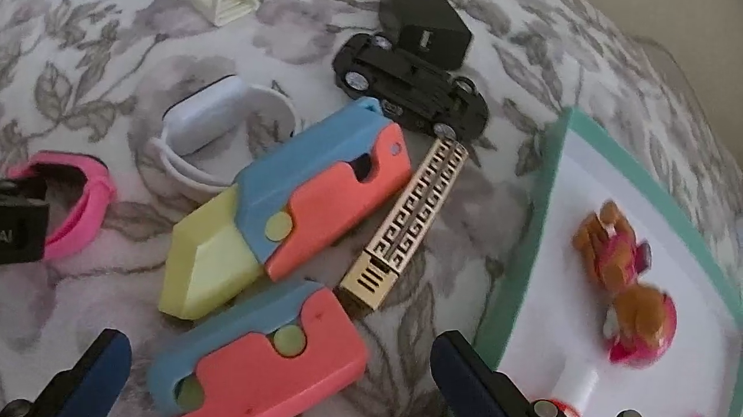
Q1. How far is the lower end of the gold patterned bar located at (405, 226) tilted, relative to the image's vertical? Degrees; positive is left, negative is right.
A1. 32

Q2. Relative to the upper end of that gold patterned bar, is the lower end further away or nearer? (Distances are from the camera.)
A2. nearer

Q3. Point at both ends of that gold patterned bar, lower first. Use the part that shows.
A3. (350, 309) and (455, 140)

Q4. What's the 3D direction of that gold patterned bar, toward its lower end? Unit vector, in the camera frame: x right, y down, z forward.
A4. x=-0.51, y=0.73, z=-0.45

